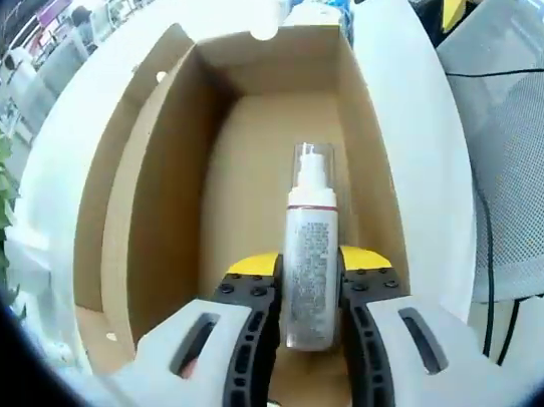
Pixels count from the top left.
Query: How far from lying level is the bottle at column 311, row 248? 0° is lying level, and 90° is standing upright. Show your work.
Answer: Ends: lower column 307, row 350; upper column 312, row 143
Axis, upper to lower (right, down, forward): [-0.11, 0.91, -0.39]
Up: [-0.15, -0.28, -0.95]
Result: 8°
